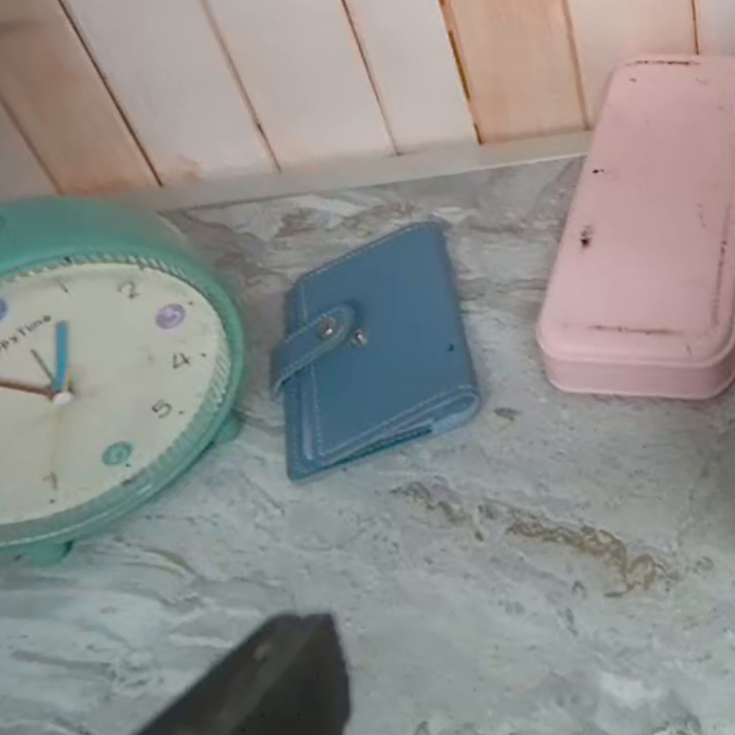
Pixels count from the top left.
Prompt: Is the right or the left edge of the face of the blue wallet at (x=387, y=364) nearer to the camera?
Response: Right.

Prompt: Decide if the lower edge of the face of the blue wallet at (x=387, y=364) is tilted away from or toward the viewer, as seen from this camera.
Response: Toward.

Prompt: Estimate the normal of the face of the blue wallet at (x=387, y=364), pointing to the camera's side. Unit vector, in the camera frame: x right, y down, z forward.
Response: [-0.41, -0.54, -0.73]

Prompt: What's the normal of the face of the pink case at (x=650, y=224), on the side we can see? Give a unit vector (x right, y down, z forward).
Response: [-0.32, -0.59, -0.74]

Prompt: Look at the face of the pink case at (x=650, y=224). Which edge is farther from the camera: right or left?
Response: Left.

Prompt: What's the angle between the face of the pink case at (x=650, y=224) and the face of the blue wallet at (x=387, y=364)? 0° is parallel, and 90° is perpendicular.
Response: 6°.

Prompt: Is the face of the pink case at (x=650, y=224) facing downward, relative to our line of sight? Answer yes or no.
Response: No.

